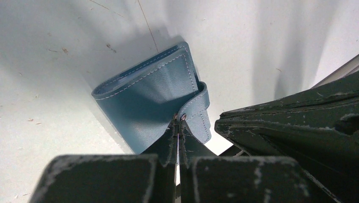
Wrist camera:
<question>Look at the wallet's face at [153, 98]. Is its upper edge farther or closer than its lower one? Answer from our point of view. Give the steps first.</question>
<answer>Normal (right, down, forward): (0.49, 0.41, -0.77)
Result: Closer.</answer>
